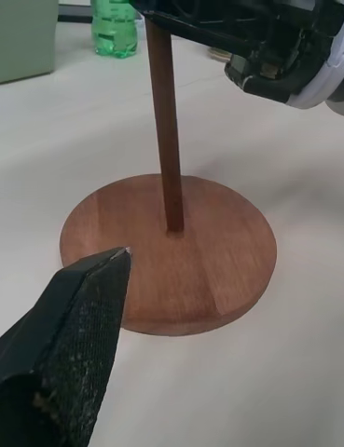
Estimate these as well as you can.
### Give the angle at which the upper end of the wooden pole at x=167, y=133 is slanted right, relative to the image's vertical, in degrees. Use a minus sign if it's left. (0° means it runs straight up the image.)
-5

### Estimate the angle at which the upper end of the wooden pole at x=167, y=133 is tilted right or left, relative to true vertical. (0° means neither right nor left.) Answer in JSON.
{"direction": "left", "degrees": 7}

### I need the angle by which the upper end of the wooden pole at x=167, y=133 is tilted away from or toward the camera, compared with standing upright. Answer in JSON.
{"direction": "toward", "degrees": 1}

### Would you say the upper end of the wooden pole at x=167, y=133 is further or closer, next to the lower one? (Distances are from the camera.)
Closer.

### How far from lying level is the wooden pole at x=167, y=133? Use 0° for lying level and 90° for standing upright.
83°.

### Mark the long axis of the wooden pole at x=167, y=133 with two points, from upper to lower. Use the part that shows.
x=156, y=19 and x=177, y=233

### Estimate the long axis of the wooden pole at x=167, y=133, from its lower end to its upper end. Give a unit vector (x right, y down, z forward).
[-0.08, -0.73, -0.68]

